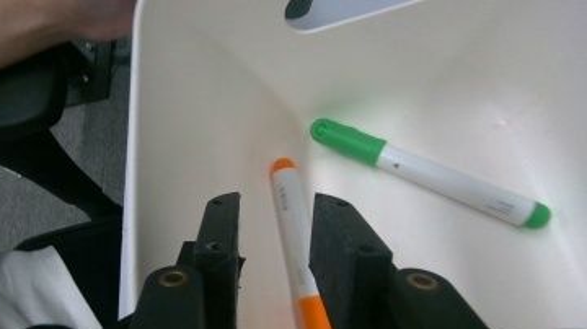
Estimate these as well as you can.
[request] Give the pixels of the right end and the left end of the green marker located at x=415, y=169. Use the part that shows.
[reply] x=547, y=223 and x=311, y=126
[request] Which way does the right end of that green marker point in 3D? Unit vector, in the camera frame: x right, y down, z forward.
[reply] x=0.88, y=0.41, z=-0.24
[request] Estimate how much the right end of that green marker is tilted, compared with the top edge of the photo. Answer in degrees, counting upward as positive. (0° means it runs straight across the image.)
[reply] -22
